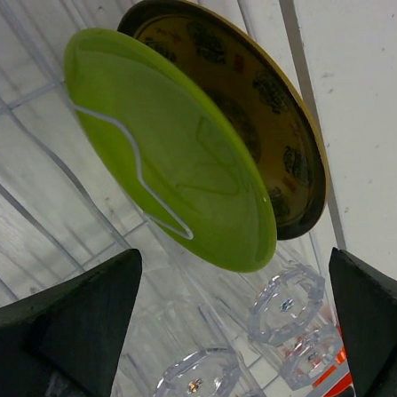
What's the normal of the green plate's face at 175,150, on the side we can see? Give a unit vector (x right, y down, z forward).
[-0.65, 0.62, -0.45]
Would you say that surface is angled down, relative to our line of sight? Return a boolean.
true
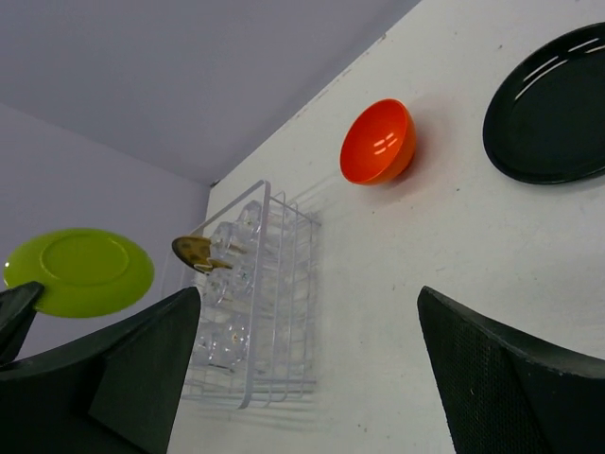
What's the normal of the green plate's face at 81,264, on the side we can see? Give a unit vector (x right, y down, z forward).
[0.32, -0.71, -0.62]
